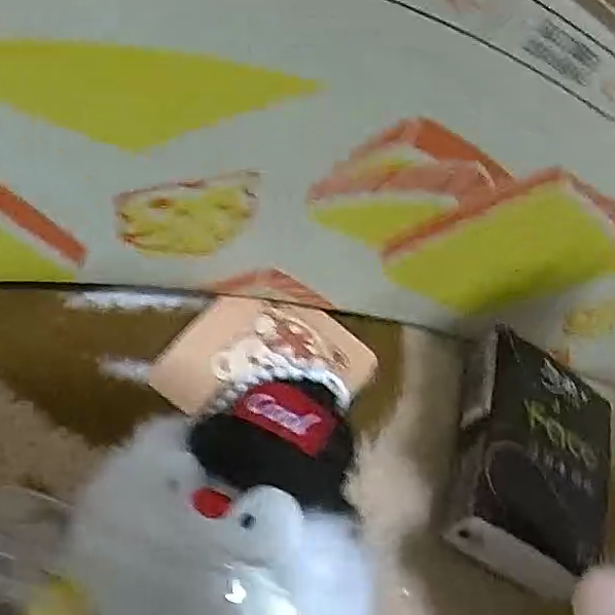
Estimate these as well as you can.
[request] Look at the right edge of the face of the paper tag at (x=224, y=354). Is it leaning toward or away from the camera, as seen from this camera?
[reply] Away from the camera.
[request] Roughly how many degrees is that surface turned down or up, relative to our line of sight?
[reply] 25 degrees up.
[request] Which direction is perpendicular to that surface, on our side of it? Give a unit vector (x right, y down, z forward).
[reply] [0.30, -0.48, -0.83]
